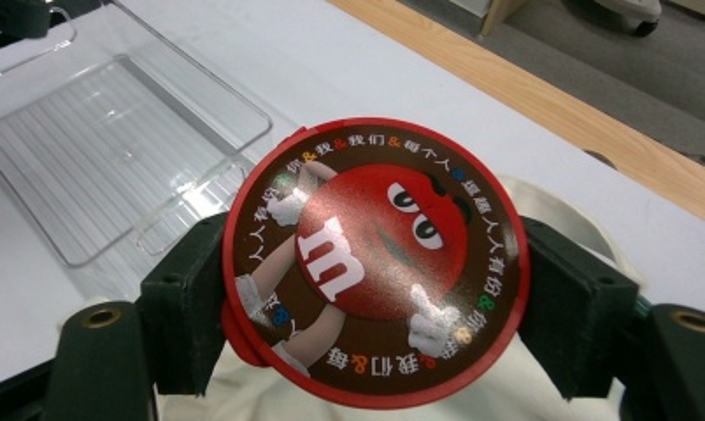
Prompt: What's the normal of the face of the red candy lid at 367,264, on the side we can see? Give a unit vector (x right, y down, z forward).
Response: (0.05, -0.29, -0.96)

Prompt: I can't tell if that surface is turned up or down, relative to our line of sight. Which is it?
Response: Up

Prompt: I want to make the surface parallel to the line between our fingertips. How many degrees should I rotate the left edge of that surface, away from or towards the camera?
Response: 0°

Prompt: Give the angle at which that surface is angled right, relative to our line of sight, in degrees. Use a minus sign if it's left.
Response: 5

